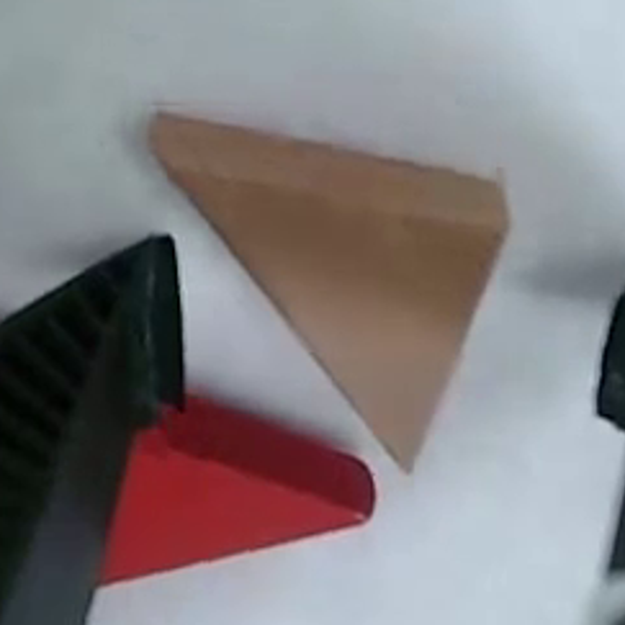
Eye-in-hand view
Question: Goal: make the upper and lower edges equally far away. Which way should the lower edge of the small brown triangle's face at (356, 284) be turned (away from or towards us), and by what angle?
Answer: turn it 38 deg towards us

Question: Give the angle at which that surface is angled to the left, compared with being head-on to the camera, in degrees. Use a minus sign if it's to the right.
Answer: 1

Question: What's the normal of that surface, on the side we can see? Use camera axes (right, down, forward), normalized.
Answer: (-0.04, 0.63, -0.78)

